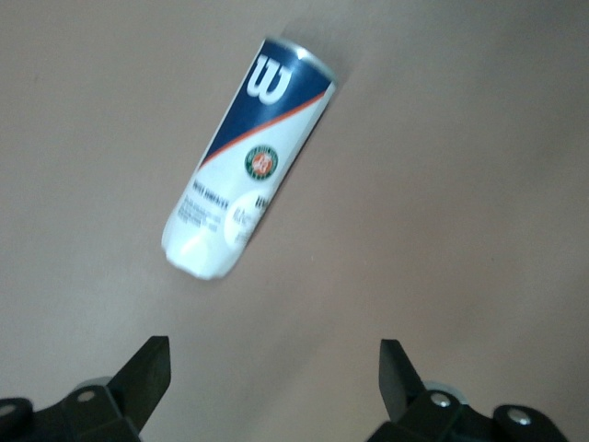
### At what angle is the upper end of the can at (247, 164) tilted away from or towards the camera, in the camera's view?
towards by 6°

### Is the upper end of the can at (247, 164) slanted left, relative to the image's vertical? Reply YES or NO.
NO

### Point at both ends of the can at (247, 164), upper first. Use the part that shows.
(307, 50) and (190, 273)

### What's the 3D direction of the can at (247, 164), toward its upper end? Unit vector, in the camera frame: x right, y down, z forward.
[0.49, -0.86, -0.16]

